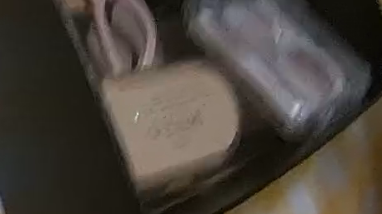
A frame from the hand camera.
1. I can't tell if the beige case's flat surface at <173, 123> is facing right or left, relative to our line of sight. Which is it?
Right.
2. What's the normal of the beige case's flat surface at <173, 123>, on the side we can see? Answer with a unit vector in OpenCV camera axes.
(0.64, -0.26, -0.72)
